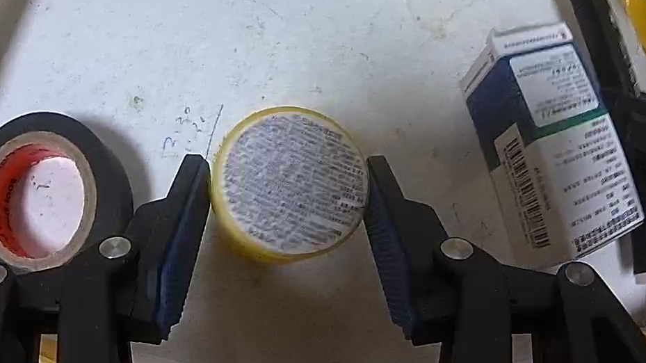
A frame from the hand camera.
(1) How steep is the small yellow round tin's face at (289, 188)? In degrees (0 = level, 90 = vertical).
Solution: 5 degrees
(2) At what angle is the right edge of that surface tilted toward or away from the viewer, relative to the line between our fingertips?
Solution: away by 4 degrees
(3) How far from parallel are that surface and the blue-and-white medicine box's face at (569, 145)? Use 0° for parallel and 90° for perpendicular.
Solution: 7 degrees
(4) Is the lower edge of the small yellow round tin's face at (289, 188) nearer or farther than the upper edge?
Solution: nearer
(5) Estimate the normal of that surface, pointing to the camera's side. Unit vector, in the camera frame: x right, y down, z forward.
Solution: (0.17, -0.22, -0.96)
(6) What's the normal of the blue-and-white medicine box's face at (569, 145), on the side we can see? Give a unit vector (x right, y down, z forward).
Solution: (0.04, -0.22, -0.97)
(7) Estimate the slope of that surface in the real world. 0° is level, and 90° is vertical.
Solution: 3 degrees
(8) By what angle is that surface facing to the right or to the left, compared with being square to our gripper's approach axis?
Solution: left by 5 degrees
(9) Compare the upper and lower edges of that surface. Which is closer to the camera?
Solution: lower
